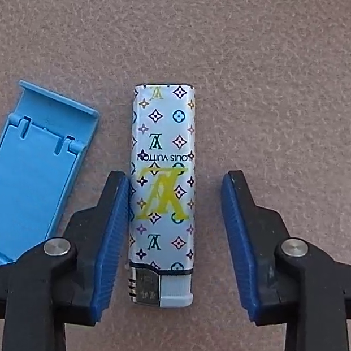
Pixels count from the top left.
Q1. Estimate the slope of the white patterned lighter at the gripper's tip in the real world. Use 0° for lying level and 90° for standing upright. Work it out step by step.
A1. Ends: lower 165,307; upper 161,83
Axis, upper to lower (right, down, forward): [0.02, 1.00, -0.05]
Up: [-0.05, -0.03, -1.00]
Result: 1 degree

